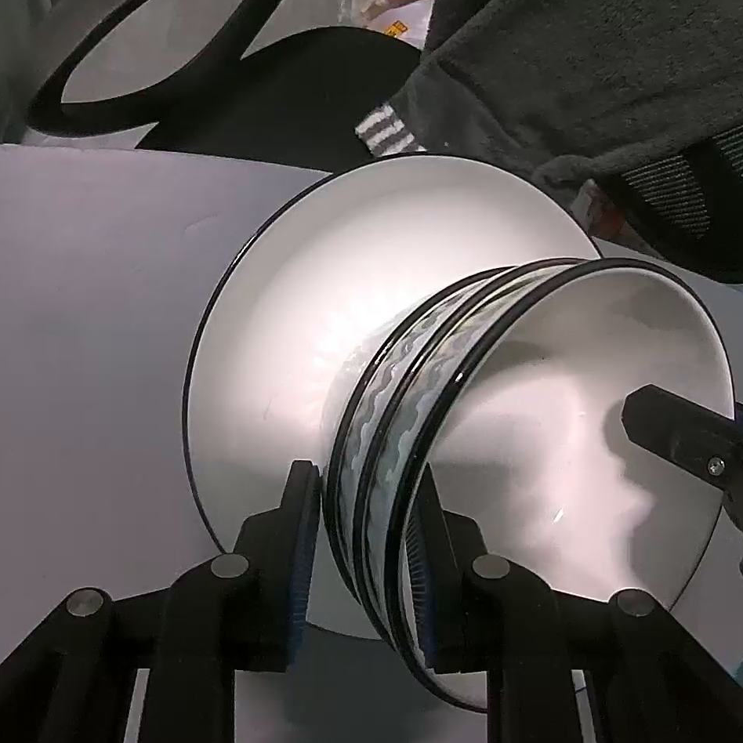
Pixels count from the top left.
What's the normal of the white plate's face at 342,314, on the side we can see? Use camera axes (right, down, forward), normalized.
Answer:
[0.24, 0.27, -0.93]
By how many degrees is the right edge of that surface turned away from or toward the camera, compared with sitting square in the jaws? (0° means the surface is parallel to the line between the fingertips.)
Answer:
12 degrees away from the camera.
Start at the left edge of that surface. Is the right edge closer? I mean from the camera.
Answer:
No.
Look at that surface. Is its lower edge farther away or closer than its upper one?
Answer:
Farther away.
